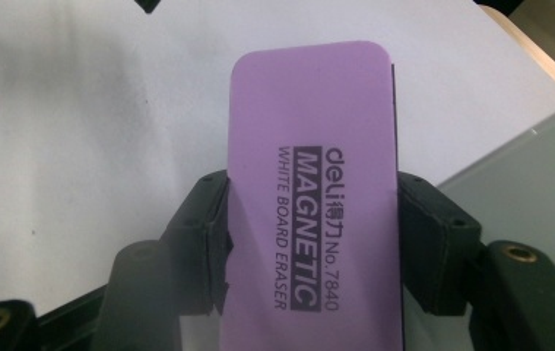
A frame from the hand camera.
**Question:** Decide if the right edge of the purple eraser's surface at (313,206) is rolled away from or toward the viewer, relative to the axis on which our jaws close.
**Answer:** toward the viewer

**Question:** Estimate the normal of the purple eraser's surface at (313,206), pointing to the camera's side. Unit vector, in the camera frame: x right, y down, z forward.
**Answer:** x=-0.20, y=-0.16, z=-0.97

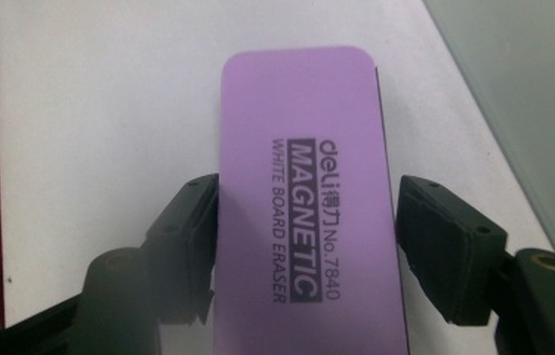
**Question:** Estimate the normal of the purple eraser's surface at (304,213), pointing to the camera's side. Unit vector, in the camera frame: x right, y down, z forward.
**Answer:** x=-0.09, y=-0.24, z=-0.97

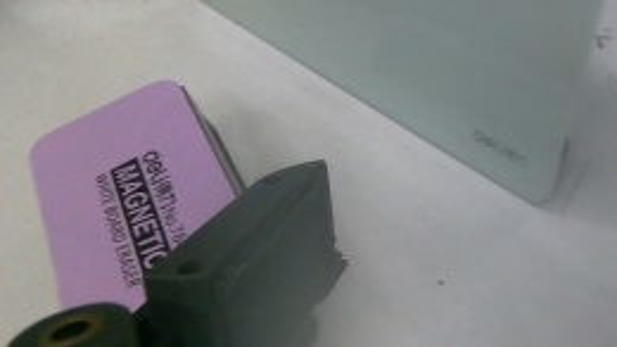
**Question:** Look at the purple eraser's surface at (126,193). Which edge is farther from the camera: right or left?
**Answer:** the left edge

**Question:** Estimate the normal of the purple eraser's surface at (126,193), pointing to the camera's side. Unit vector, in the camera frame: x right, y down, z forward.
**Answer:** x=-0.36, y=-0.55, z=-0.75

